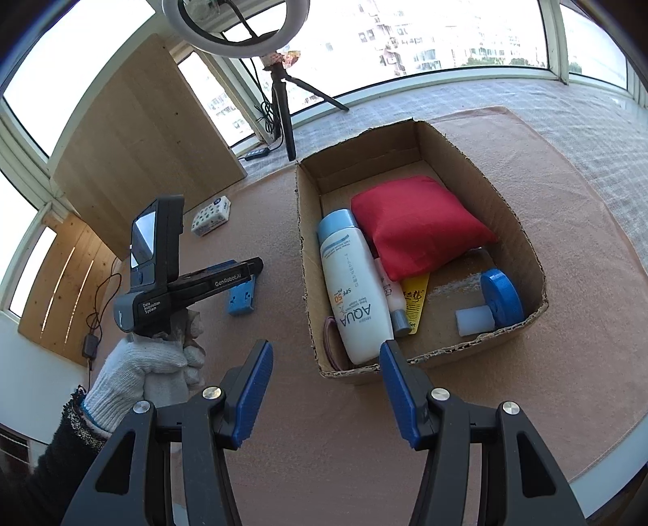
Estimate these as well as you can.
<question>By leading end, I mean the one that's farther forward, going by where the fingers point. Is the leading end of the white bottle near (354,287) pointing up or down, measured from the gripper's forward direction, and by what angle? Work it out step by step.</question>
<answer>Ends: upper (334,211); lower (372,363)
Axis, lower to upper (right, down, forward): (-0.16, -0.80, 0.58)
Fingers: (0.00, -0.19, 0.98)
Result: 44 degrees up</answer>
